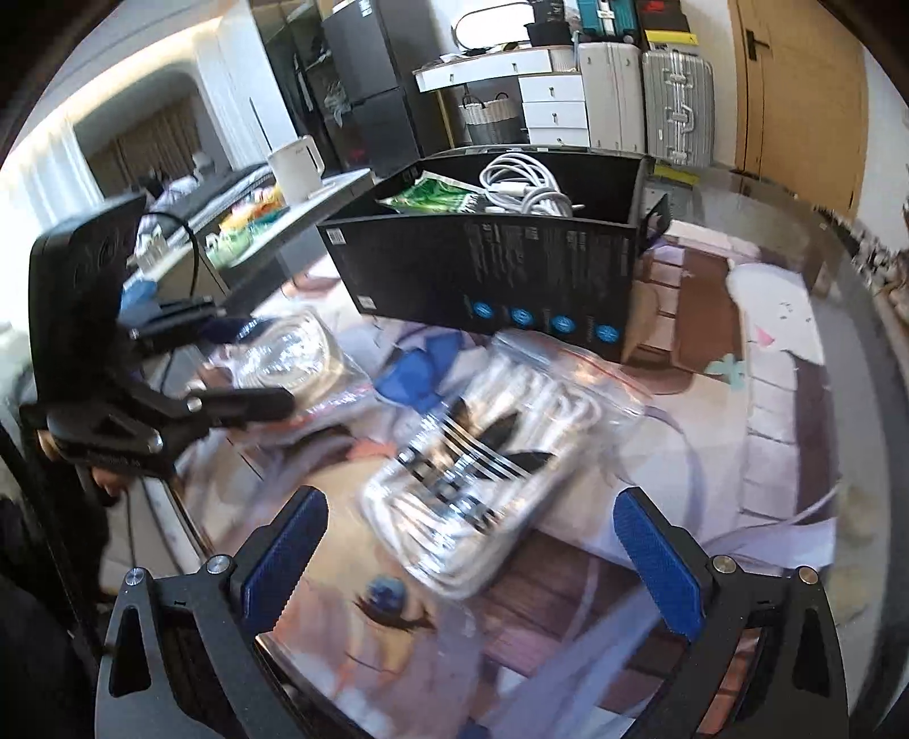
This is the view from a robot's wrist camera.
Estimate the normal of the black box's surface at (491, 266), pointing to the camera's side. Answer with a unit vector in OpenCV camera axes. [-0.46, 0.71, -0.53]
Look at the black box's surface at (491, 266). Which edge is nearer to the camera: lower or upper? The upper edge
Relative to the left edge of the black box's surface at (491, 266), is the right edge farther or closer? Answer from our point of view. Closer
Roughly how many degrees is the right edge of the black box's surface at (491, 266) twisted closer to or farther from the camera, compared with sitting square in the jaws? 26° closer to the camera
